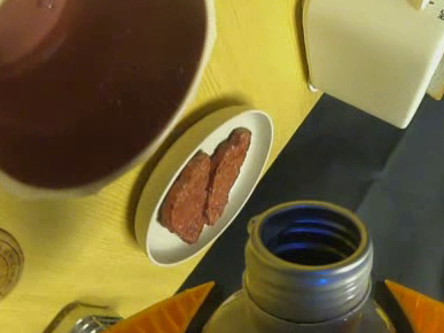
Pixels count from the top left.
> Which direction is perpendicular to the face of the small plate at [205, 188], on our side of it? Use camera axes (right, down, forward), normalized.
(0.79, 0.44, -0.43)
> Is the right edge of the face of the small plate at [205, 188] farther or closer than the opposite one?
Farther.
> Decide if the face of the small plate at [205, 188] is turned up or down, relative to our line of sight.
Down.
